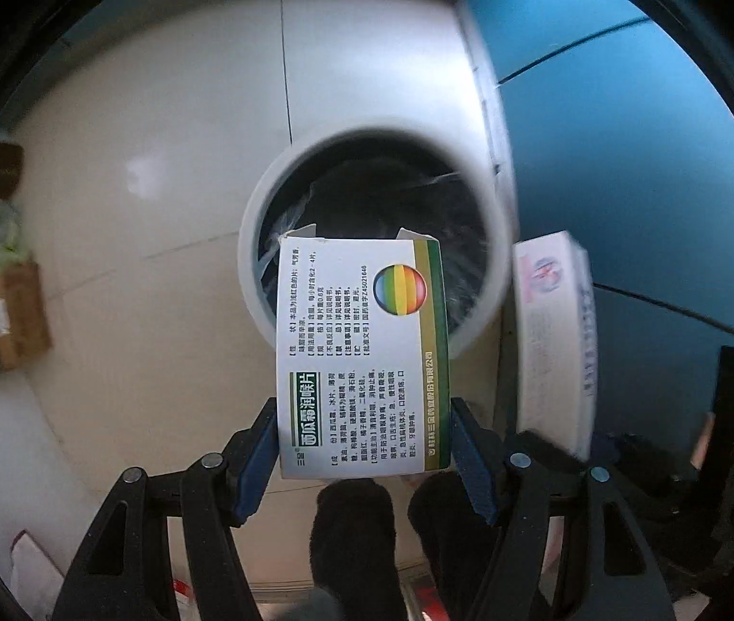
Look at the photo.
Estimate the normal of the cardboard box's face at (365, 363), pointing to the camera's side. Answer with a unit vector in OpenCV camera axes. (0.10, -0.20, -0.98)
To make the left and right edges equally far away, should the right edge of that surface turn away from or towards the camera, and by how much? Turn it towards the camera by 5°
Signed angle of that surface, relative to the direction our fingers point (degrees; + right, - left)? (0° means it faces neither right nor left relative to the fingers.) 4
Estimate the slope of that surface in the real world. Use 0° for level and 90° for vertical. 26°
